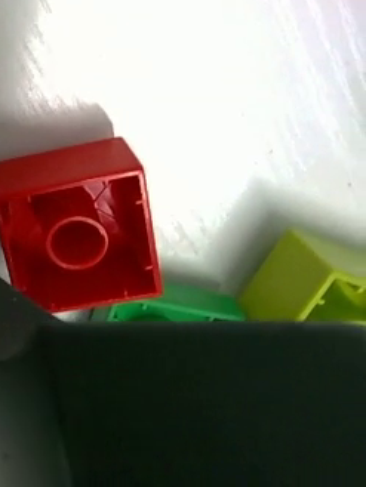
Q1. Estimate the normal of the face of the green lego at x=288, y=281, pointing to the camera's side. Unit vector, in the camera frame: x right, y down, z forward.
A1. (-0.83, -0.31, -0.46)

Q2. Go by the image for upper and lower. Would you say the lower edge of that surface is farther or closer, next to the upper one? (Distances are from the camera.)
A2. Closer.

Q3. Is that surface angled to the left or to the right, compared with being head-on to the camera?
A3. Left.

